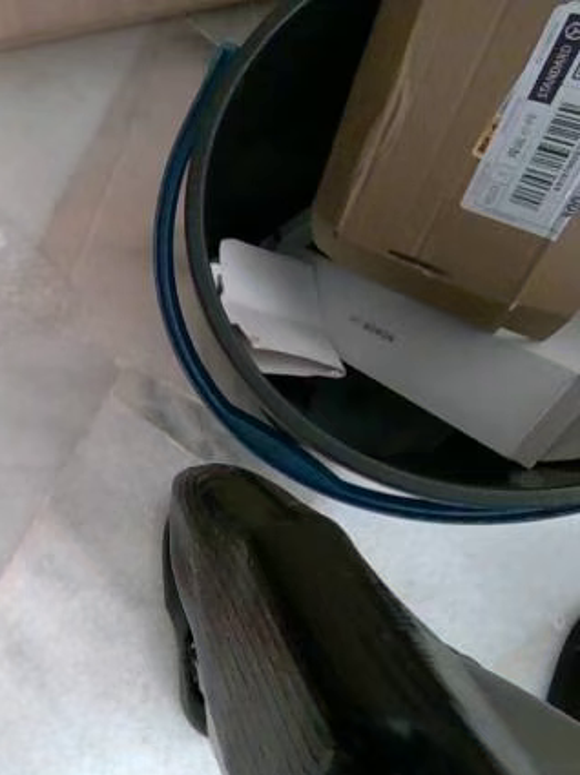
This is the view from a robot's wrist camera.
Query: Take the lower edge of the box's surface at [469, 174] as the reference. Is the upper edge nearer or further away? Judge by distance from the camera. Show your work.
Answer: Normal (right, down, forward): [-0.44, 0.55, -0.71]
Result: nearer
